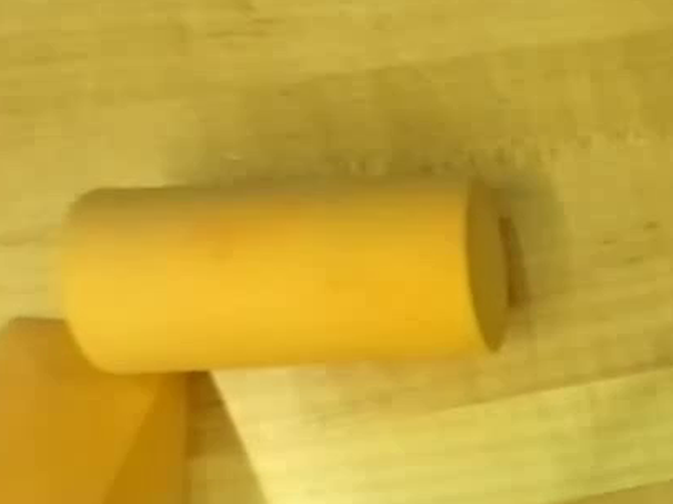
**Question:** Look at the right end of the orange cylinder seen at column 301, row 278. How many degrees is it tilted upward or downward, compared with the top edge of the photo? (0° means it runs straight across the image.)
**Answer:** 2° upward

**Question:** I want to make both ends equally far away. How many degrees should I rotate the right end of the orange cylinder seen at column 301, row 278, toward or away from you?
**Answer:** Turn it 20° away from me

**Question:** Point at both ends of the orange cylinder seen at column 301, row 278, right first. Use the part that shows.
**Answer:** column 507, row 272 and column 62, row 285

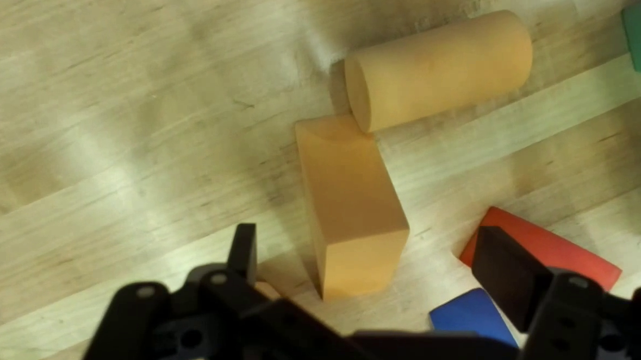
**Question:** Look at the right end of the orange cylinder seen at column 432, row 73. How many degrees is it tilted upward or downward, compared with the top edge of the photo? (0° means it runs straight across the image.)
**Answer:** 19° upward

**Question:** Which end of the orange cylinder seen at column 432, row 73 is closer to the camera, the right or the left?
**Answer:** The left end

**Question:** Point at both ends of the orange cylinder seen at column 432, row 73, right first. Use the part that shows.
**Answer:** column 530, row 40 and column 349, row 101

